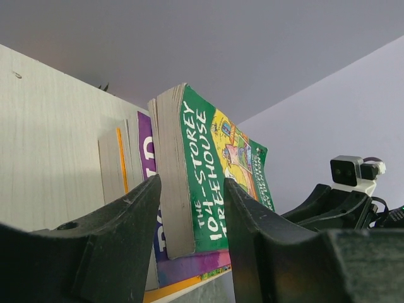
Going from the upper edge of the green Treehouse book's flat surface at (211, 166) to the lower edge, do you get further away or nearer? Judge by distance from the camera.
nearer
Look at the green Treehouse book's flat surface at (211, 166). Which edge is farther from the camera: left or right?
right
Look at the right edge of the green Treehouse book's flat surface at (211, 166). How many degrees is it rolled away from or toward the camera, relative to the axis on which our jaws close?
away by 59°
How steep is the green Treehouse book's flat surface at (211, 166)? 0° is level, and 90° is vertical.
10°
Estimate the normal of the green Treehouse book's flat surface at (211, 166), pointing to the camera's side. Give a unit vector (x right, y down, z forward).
x=0.86, y=-0.26, z=-0.45
